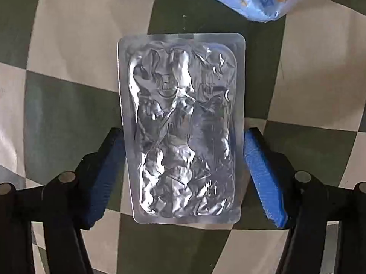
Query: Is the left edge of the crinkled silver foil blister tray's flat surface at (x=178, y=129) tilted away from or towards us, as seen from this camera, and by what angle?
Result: 0°
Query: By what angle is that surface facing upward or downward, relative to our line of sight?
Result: downward by 16°
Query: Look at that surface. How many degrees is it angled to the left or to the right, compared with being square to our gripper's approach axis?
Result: 0°
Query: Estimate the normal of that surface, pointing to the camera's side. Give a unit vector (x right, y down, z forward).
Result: x=0.01, y=0.30, z=-0.95
